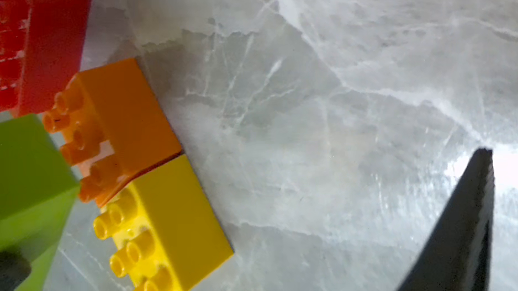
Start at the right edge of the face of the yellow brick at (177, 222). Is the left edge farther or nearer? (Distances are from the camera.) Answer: nearer
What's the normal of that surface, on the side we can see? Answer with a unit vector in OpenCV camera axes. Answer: (0.44, -0.30, -0.85)
